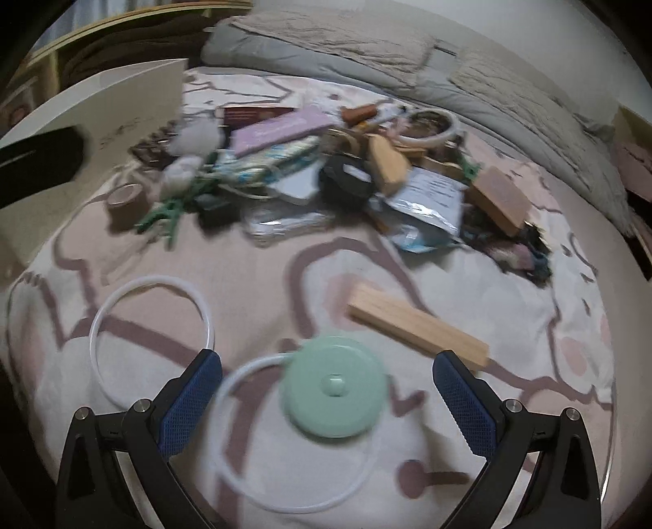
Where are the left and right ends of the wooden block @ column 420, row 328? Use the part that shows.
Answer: column 350, row 296 and column 489, row 358
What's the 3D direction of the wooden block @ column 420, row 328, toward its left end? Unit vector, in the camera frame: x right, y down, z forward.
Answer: [-0.89, -0.39, 0.22]
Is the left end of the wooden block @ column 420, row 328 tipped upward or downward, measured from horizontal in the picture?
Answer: Upward.
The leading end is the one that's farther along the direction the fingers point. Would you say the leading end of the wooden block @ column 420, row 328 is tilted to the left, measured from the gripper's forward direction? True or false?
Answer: True.
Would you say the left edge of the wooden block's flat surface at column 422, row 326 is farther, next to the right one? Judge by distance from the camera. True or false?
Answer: False.
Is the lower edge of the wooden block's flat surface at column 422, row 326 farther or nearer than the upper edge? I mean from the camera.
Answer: Nearer.
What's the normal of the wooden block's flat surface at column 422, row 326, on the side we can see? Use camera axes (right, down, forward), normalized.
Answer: [0.09, -0.63, -0.78]
